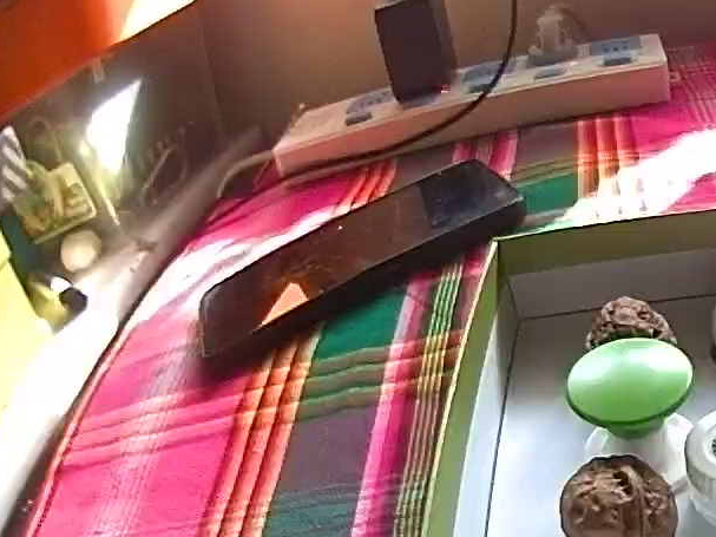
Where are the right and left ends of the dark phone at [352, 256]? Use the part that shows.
[515, 180] and [198, 345]
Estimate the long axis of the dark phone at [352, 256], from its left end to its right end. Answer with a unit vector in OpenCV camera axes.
(0.90, -0.43, 0.06)
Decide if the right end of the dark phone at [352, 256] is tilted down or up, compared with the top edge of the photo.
up
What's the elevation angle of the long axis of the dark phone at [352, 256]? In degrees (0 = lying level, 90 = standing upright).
0°
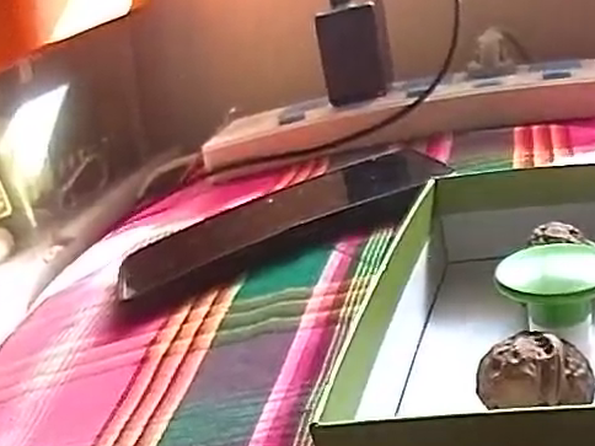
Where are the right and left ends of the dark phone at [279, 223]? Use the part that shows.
[448, 169] and [117, 294]
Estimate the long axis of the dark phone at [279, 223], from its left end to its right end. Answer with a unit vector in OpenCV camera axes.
(0.94, -0.31, 0.12)
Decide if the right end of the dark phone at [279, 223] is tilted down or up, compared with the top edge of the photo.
up
